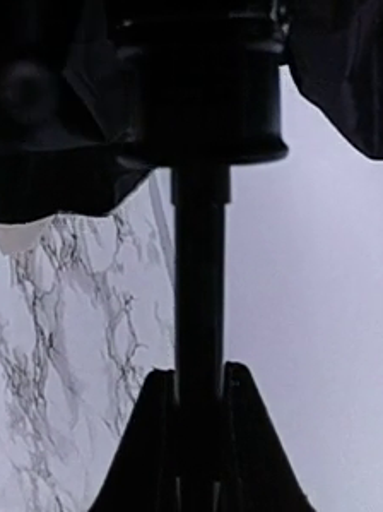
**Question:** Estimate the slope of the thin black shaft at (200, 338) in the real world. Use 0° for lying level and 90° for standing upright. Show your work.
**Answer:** Ends: upper (202, 165); lower (196, 511)
Axis, lower to upper (right, down, forward): (0.02, -1.00, -0.07)
Up: (0.77, -0.28, -0.58)
Result: 19°

